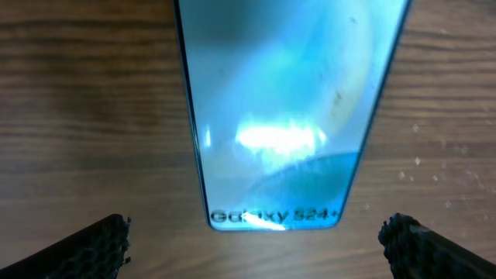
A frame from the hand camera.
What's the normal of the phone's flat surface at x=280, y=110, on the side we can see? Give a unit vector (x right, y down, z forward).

[0.01, 0.56, -0.83]

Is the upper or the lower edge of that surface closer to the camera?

Upper.

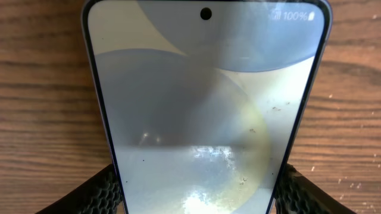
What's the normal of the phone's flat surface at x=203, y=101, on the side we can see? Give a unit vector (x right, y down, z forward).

[-0.03, 0.43, -0.90]

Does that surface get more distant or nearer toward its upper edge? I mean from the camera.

Nearer.

